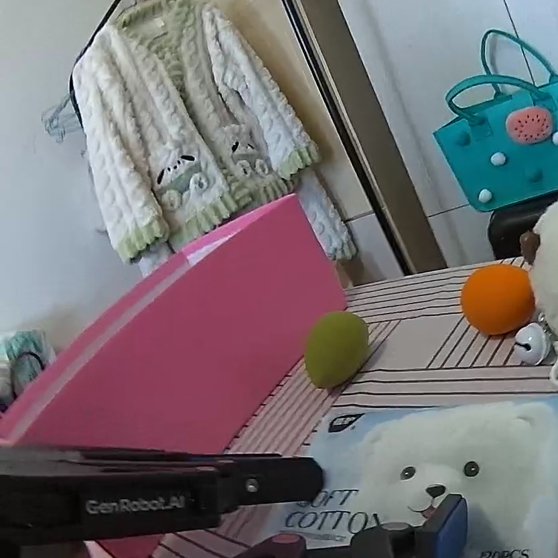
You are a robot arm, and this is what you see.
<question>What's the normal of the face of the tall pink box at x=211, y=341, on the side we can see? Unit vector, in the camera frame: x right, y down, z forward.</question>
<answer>(0.62, -0.17, -0.76)</answer>
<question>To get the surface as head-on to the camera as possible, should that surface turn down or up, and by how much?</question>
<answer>Turn it down by 7°.</answer>
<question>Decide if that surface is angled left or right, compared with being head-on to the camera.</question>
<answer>Right.</answer>
